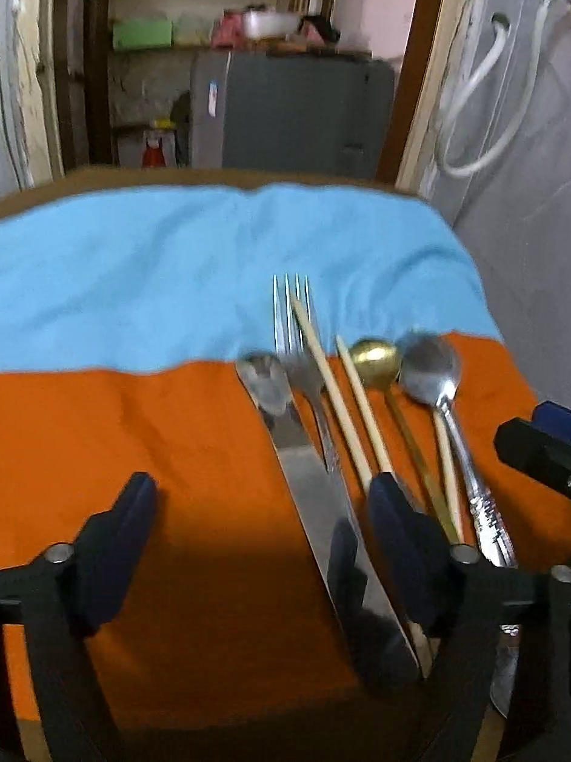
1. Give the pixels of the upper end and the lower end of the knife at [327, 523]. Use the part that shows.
[254, 352] and [396, 689]
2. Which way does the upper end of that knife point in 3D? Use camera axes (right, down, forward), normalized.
x=-0.34, y=-0.74, z=0.58
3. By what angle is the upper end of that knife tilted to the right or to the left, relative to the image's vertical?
23 deg left
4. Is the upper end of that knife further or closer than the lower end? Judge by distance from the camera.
further
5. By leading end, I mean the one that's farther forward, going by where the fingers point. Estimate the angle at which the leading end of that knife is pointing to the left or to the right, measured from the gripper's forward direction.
21 deg left
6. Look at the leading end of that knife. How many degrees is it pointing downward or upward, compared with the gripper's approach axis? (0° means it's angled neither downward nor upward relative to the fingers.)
36 deg up
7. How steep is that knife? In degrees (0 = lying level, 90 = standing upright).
2 deg
